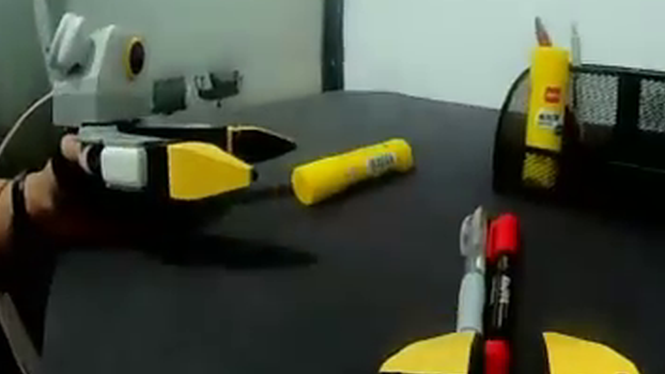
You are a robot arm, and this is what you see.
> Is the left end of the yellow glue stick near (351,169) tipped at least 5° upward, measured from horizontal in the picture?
no
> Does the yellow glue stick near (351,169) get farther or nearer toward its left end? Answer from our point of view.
nearer
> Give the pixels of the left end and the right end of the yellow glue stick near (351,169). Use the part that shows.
(292,189) and (411,149)
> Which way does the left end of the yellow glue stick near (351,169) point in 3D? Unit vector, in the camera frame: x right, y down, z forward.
[-0.80, 0.29, -0.52]
